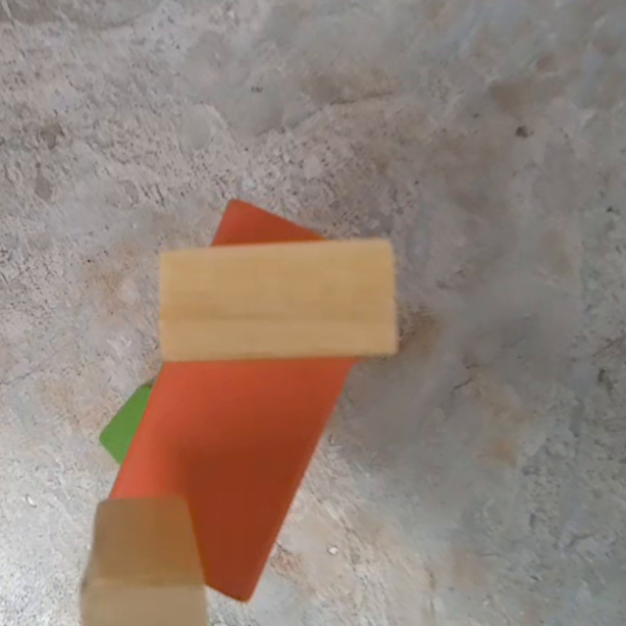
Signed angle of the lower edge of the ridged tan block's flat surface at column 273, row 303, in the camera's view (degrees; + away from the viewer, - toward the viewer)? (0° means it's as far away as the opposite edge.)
-2
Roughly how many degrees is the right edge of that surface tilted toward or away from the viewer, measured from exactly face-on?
Away from the viewer by 3°
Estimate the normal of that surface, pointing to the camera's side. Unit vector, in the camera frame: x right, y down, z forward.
(0.11, -0.03, -0.99)
